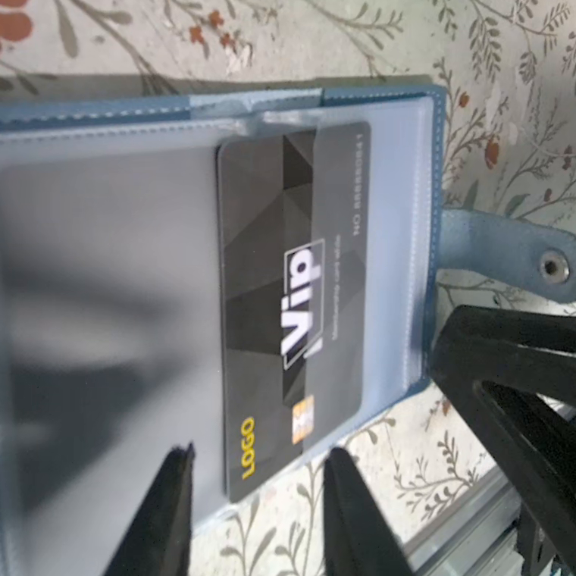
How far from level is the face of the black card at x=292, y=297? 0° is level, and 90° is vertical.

2°.

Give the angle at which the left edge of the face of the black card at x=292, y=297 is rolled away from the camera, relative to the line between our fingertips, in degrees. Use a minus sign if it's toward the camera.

-41

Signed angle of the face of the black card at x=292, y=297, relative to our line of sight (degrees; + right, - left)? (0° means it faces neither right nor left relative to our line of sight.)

48

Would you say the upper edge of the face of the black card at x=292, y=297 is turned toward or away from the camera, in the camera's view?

Toward the camera.

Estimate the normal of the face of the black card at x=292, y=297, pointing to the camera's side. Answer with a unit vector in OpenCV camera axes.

[0.70, 0.29, -0.65]

